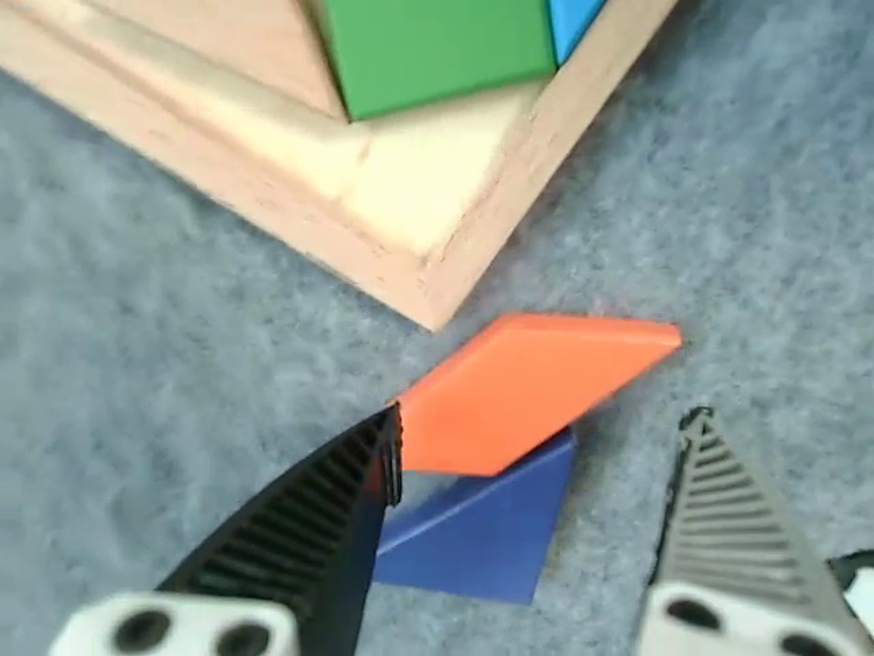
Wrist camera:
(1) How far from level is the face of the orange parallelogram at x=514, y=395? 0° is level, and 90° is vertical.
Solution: 2 deg.
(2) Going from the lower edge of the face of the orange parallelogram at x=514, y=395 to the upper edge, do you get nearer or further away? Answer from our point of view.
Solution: Nearer.
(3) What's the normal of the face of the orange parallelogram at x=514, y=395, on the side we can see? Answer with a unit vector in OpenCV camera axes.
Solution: (-0.10, 0.35, -0.93)
